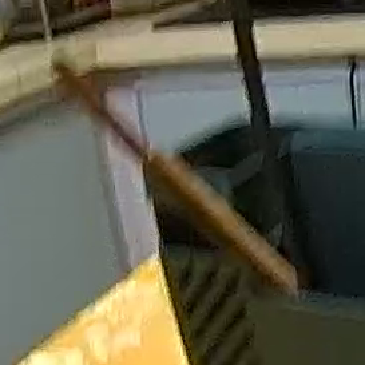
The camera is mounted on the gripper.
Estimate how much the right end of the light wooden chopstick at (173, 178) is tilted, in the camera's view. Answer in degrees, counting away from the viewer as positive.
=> 0
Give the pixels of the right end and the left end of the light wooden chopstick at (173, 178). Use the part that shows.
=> (299, 289) and (53, 64)
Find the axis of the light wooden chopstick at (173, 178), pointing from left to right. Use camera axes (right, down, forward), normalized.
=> (0.76, 0.65, 0.01)
